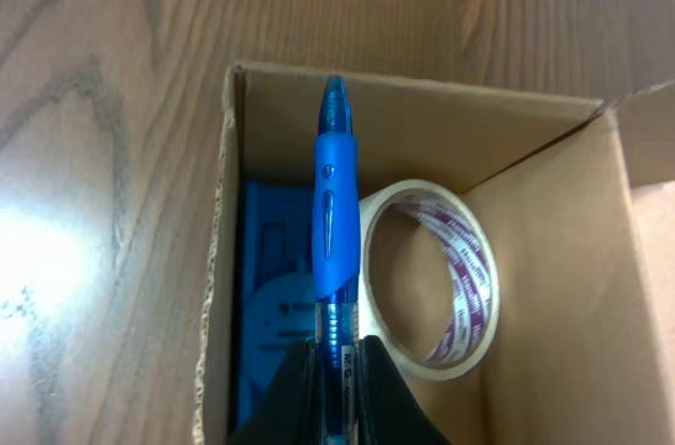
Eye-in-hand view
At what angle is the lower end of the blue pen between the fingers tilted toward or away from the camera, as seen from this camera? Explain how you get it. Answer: Ends: lower column 338, row 442; upper column 335, row 77
Axis, upper to lower (right, down, forward): (0.01, 0.99, -0.17)
Result: 7 deg toward.
